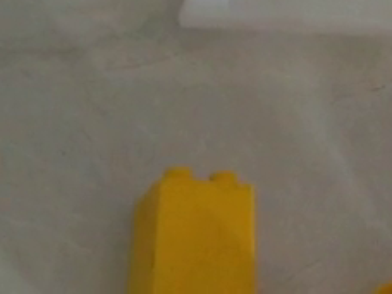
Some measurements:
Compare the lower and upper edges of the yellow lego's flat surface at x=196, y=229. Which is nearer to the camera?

lower

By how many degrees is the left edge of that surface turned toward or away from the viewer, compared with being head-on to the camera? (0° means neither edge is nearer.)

18° toward

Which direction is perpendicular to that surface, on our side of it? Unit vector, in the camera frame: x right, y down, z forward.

x=0.30, y=-0.32, z=-0.90

